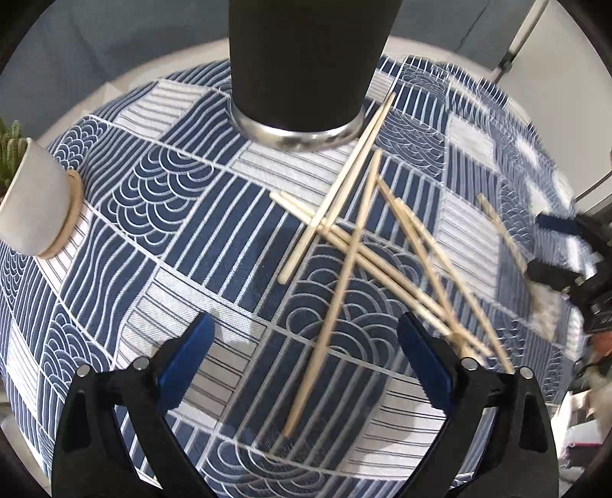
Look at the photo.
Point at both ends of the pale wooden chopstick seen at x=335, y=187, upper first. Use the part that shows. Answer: x=391, y=92 and x=280, y=283
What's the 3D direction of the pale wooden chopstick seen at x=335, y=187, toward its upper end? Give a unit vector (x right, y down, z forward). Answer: x=0.46, y=-0.82, z=0.34
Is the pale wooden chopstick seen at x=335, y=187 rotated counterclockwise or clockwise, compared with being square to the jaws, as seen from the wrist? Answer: CW
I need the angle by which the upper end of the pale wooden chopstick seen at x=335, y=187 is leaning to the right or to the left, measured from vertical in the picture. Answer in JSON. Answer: {"direction": "right", "degrees": 30}
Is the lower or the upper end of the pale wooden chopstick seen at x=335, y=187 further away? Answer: upper
